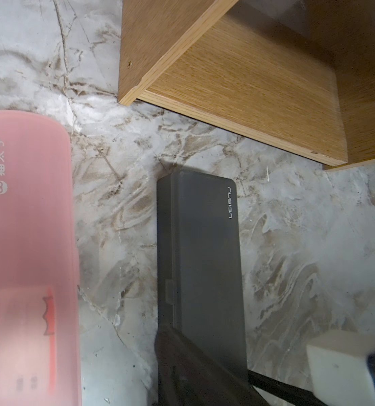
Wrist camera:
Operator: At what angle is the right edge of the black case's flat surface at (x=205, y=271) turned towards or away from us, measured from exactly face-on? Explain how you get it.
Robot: Normal (right, down, forward): [0.75, -0.14, -0.65]
Result: 52 degrees away.
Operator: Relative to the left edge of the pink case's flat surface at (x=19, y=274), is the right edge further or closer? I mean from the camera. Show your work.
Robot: Normal (right, down, forward): [0.74, -0.15, -0.66]
Result: Further.
